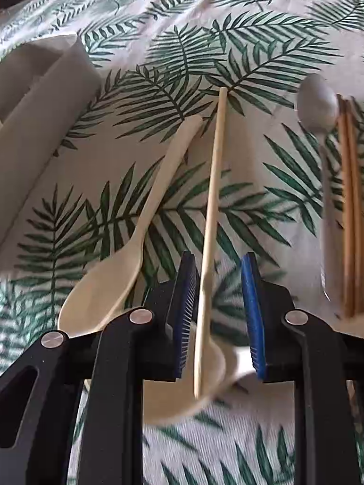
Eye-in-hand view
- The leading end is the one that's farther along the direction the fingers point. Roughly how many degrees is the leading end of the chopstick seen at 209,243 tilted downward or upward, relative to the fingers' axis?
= Up by 41°.
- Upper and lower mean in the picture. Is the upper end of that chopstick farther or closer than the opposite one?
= Farther.
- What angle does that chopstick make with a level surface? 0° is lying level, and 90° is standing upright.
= 5°.
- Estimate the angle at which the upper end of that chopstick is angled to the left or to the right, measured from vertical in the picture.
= Right by 5°.
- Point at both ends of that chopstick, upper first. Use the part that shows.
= 223,87 and 196,398
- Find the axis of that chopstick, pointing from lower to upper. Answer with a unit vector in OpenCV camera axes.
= x=0.12, y=-0.91, z=0.39
